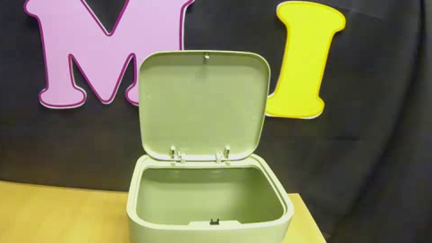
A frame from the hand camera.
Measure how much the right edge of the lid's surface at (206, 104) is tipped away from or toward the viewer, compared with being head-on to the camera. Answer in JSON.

{"direction": "away", "degrees": 6}

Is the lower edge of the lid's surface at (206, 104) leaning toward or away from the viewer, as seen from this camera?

Away

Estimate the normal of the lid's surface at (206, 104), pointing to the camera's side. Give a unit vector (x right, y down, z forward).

(0.12, 0.43, -0.90)

